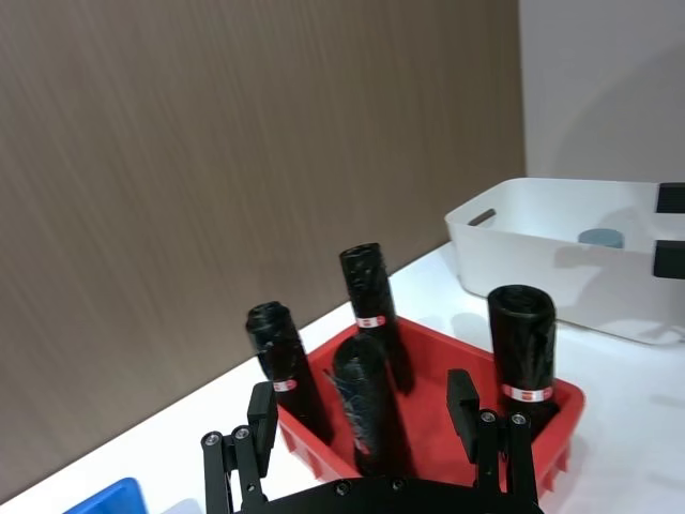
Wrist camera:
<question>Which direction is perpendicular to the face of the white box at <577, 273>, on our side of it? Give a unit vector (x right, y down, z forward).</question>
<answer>x=-0.72, y=0.51, z=-0.47</answer>
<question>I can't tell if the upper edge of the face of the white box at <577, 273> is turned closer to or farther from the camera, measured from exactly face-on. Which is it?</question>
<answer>closer to the camera</answer>
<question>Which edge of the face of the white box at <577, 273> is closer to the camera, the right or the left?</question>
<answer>the right edge</answer>
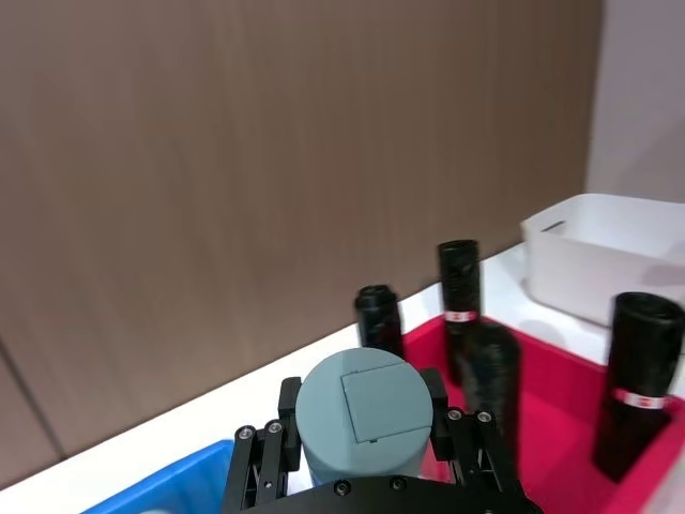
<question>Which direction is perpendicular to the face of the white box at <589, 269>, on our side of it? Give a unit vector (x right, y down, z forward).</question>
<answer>x=-0.80, y=0.40, z=-0.45</answer>
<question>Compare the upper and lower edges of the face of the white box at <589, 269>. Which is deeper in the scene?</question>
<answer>the lower edge</answer>
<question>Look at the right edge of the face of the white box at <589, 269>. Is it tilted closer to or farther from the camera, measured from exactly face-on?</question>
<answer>closer to the camera</answer>
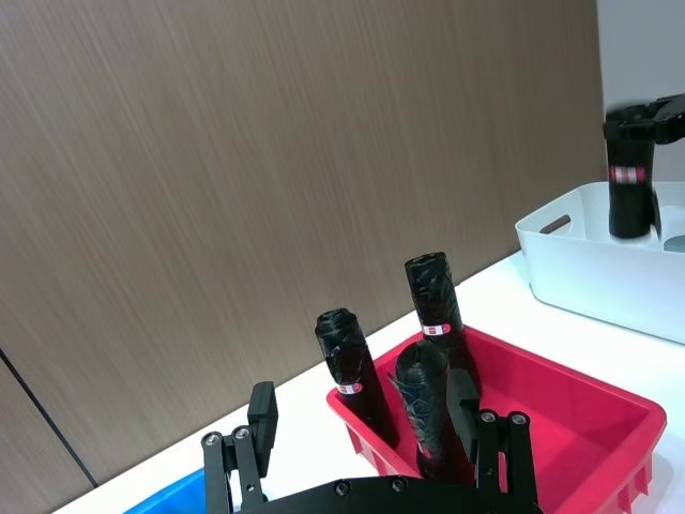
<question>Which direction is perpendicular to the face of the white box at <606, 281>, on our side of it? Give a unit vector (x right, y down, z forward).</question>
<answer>x=-0.80, y=0.49, z=-0.34</answer>
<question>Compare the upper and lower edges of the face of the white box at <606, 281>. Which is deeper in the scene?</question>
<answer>the lower edge</answer>
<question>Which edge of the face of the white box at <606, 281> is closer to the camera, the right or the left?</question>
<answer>the right edge</answer>
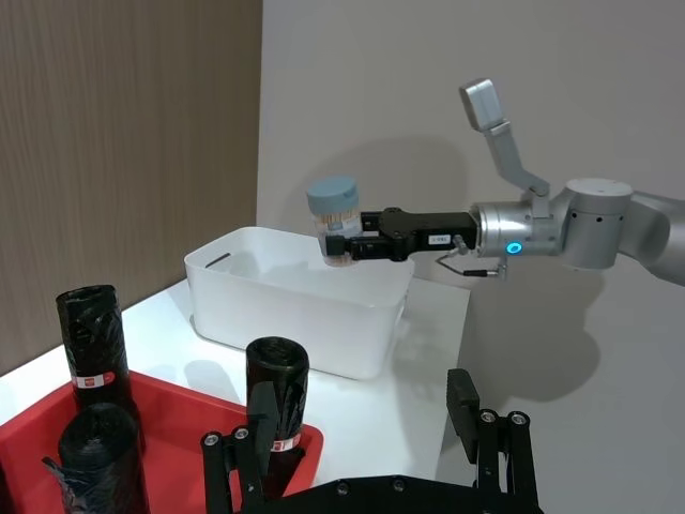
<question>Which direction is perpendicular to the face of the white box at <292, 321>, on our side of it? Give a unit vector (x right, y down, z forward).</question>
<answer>x=-0.29, y=0.41, z=-0.86</answer>
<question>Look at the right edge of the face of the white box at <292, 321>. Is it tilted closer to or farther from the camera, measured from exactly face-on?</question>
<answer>closer to the camera</answer>
